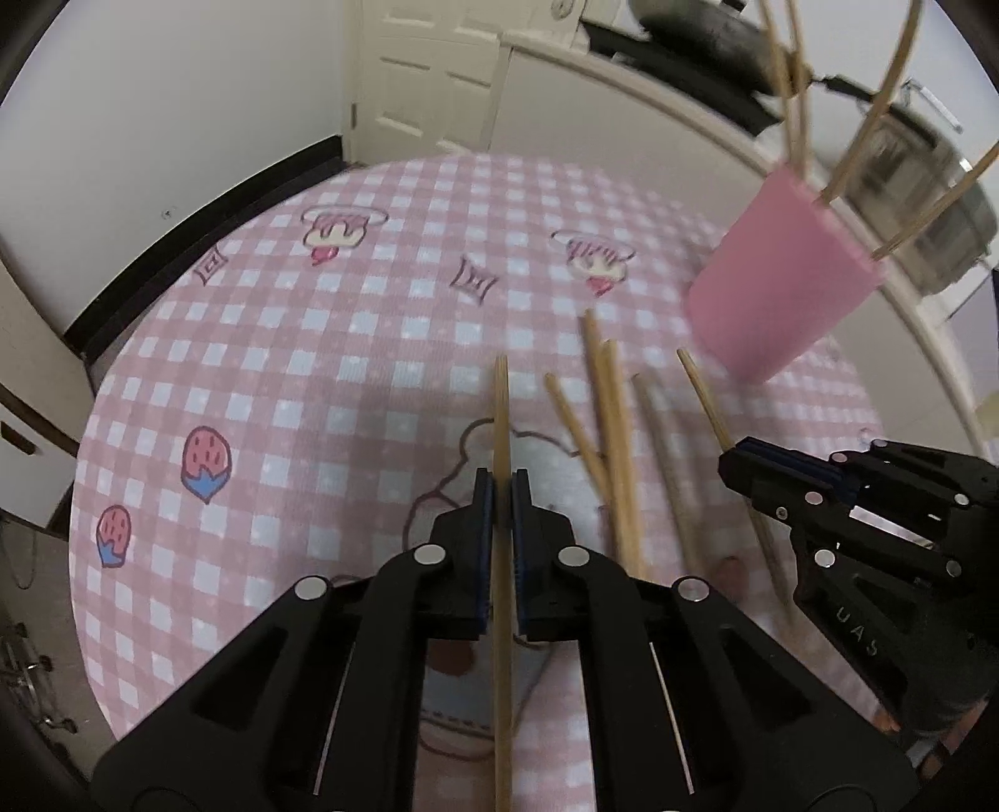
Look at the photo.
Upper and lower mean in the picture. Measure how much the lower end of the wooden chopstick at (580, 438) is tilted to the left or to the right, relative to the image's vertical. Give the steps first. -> Ends: lower (613, 503); upper (545, 374)
Result: Right by 28°
